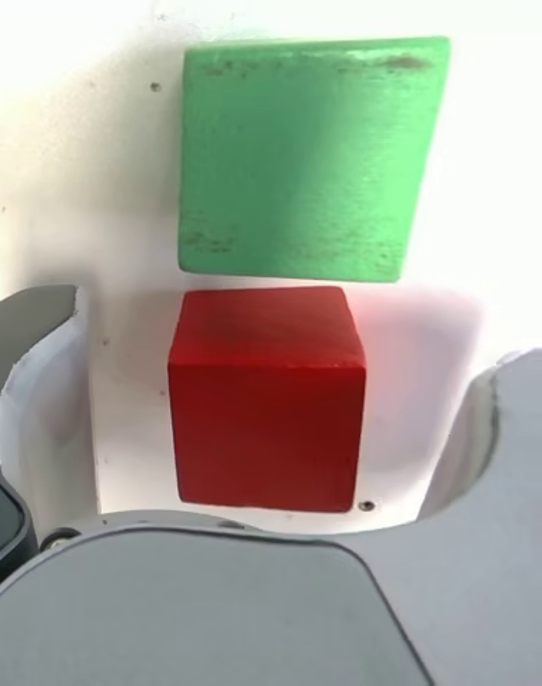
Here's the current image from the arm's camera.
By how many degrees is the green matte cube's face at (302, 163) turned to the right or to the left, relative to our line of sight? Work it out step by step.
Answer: Normal (right, down, forward): (0.03, 0.48, -0.88)
Result: Right by 5°
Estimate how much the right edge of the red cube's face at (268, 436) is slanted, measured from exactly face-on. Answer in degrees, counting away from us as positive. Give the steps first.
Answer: Normal (right, down, forward): (0.05, 0.46, -0.89)
Result: 2
